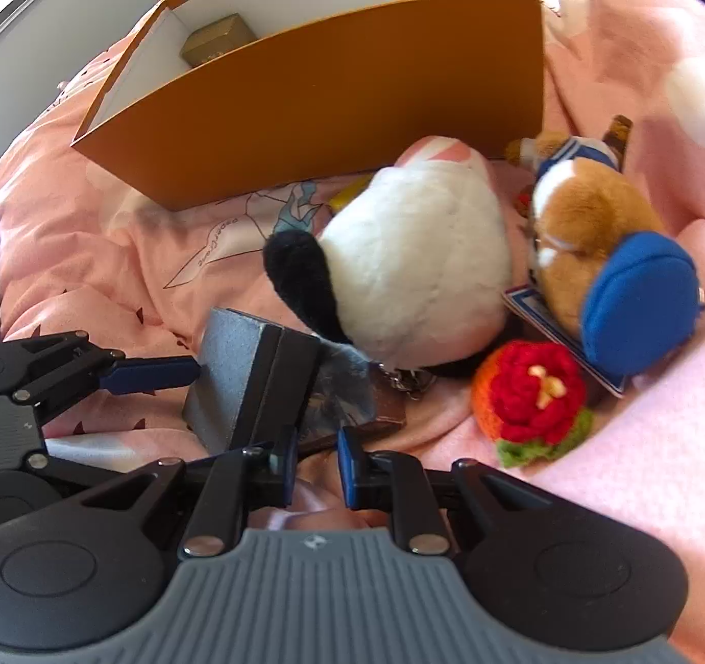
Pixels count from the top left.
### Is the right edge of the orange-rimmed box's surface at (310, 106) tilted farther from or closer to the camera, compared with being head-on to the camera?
Closer.

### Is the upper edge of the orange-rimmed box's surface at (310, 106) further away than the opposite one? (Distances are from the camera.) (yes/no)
No.

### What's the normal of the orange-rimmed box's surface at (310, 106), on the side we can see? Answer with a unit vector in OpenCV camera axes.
(-0.08, 0.97, -0.24)

